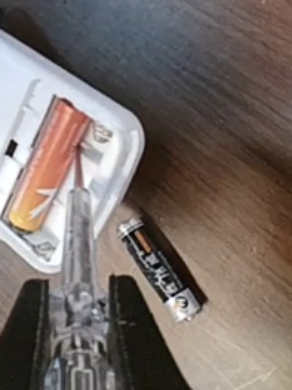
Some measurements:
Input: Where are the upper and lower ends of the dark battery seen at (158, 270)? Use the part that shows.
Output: (125, 221) and (192, 318)
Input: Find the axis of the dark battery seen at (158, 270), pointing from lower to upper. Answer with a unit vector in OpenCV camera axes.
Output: x=-0.57, y=-0.80, z=0.19
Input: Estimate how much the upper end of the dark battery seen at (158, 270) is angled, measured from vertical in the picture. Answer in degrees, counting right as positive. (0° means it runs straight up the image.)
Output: -35
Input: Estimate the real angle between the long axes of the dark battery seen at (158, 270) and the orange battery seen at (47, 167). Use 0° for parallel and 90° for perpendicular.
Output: 70 deg
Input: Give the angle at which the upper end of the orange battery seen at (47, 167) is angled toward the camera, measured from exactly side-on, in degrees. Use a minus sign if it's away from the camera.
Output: 26
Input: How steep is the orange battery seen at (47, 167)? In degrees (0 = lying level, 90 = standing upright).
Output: 12 deg
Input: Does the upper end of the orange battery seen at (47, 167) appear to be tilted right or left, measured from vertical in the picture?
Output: right
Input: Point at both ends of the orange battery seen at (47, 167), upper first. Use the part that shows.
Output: (75, 104) and (18, 230)
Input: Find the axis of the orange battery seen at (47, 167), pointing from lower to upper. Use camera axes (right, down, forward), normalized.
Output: x=0.43, y=-0.81, z=-0.39
